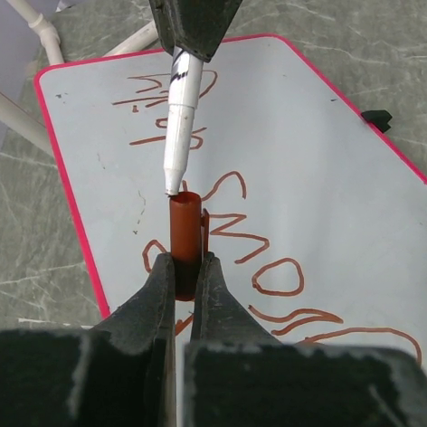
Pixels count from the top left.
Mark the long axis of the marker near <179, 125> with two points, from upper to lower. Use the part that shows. <189, 48> and <171, 196>
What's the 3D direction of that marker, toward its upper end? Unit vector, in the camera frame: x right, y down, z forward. [0.14, -0.97, -0.21]
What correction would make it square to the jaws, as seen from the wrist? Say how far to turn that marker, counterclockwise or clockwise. Turn it 10 degrees counterclockwise
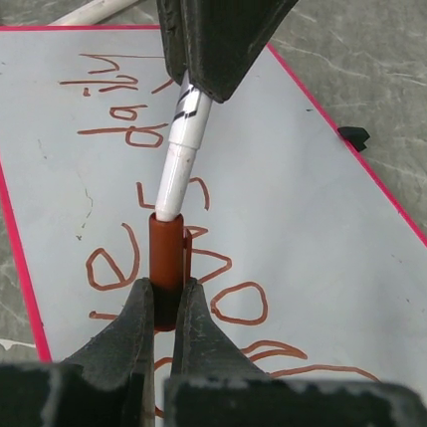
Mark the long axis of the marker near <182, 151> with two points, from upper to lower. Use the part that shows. <201, 76> and <163, 222>
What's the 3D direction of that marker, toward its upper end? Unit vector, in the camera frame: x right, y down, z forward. [0.27, -0.94, -0.20]
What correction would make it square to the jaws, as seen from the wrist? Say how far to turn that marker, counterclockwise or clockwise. Turn it 18 degrees counterclockwise
